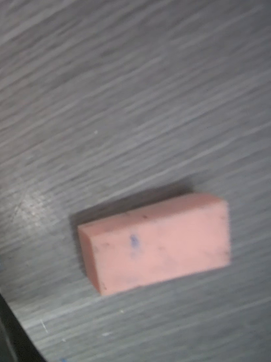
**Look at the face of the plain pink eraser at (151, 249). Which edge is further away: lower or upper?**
lower

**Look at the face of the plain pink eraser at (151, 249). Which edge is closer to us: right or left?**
left

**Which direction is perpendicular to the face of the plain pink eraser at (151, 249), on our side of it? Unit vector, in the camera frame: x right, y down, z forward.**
(0.57, 0.31, -0.76)

